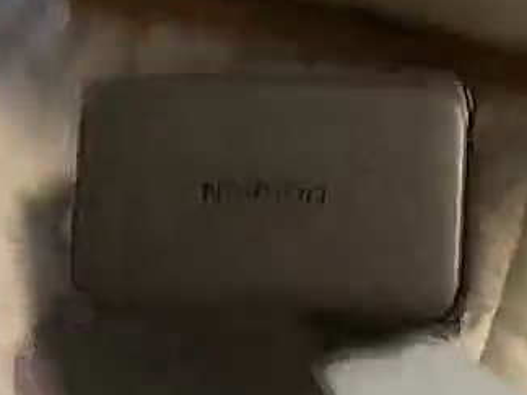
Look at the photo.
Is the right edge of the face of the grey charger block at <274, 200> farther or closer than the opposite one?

Closer.

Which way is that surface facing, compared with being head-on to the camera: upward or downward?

Upward.

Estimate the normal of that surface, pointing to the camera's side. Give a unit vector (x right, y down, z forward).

x=-0.16, y=-0.17, z=-0.97

